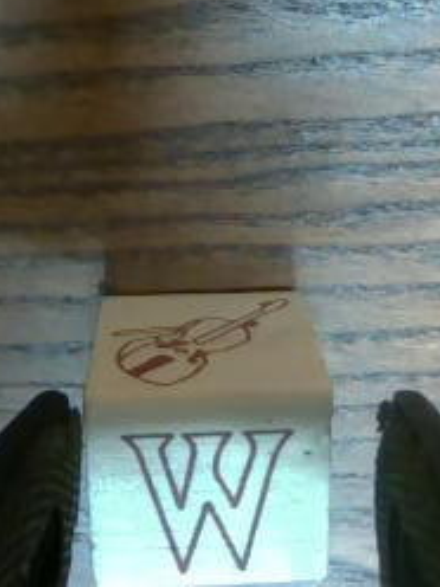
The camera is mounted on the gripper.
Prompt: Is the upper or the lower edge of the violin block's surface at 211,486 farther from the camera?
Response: Lower.

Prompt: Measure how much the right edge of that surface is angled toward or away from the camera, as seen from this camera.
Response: 5° away.

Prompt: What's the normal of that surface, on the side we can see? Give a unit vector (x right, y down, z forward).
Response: [0.08, 0.29, -0.96]

